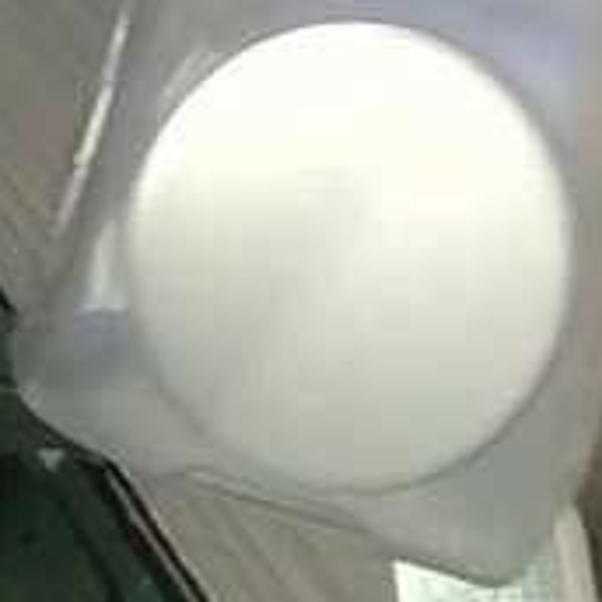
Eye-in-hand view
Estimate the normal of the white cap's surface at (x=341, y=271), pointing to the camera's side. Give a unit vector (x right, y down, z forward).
[-0.18, 0.05, -0.98]
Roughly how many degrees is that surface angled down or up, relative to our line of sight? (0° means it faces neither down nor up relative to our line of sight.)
down by 2°
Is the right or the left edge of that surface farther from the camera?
left
